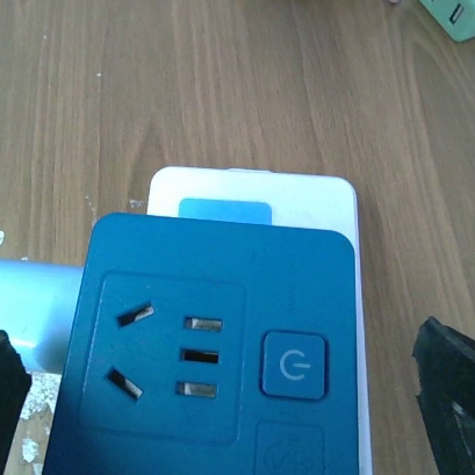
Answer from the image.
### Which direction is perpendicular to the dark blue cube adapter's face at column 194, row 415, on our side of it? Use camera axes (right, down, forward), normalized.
(0.05, -0.31, -0.95)

